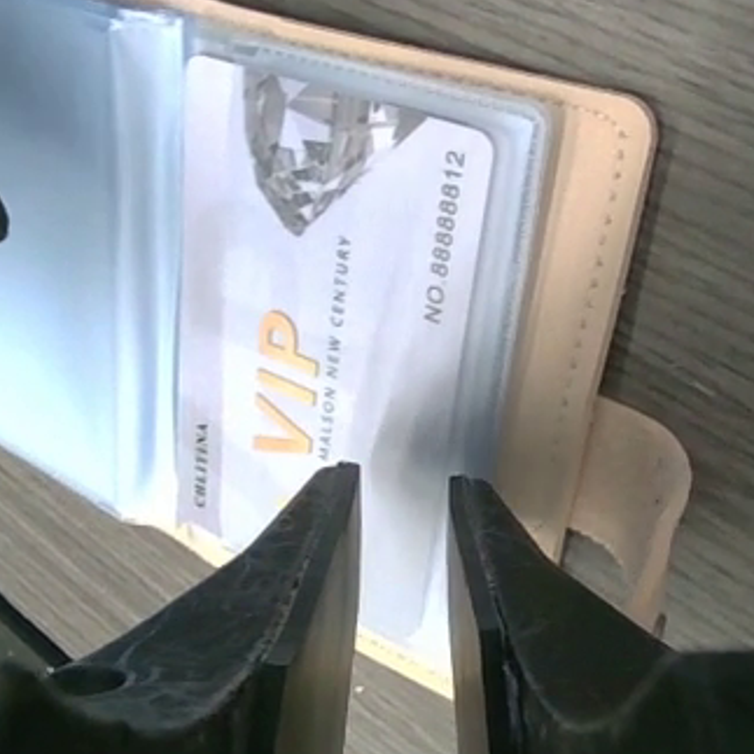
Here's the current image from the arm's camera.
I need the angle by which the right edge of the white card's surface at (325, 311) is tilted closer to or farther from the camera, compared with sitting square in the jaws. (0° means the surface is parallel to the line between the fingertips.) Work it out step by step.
Normal (right, down, forward): [-0.56, 0.32, -0.76]
Line between the fingertips: [1.00, 0.01, -0.04]
Result: 32° closer to the camera

